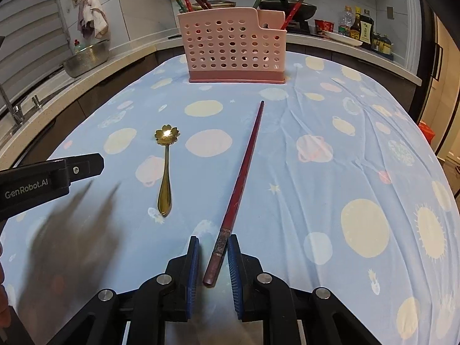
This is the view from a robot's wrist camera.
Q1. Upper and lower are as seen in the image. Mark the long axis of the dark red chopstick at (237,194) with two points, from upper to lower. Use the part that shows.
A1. (263,100) and (207,287)

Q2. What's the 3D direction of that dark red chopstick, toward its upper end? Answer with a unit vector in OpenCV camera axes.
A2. (0.25, -0.70, 0.67)

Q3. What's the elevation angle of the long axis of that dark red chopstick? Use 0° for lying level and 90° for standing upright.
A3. 1 deg

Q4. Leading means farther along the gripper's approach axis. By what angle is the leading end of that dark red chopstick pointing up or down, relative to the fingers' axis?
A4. 39 deg up

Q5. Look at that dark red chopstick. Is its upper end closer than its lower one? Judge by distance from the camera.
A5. no

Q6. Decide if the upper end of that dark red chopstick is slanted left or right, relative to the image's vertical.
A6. right

